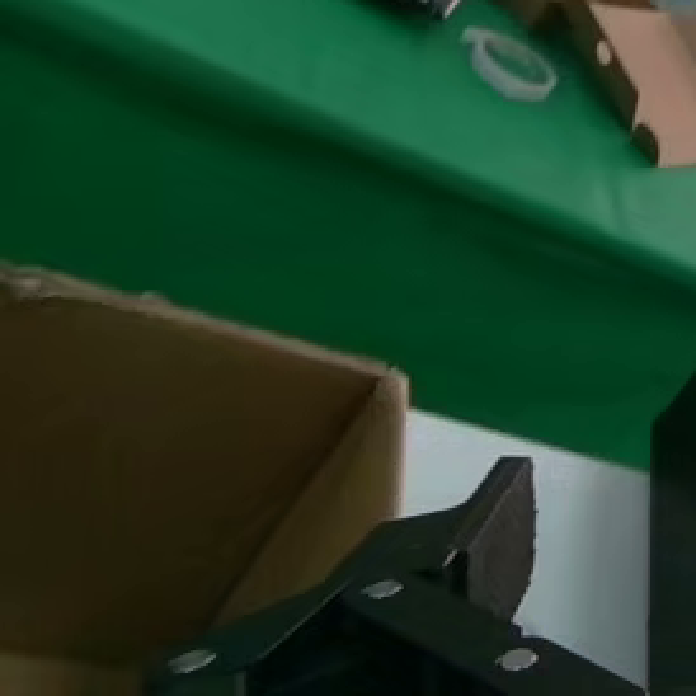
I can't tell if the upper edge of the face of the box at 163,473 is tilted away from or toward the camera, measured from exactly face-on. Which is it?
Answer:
toward
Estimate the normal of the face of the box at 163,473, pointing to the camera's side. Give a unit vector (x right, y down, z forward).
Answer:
x=-0.06, y=0.70, z=-0.71
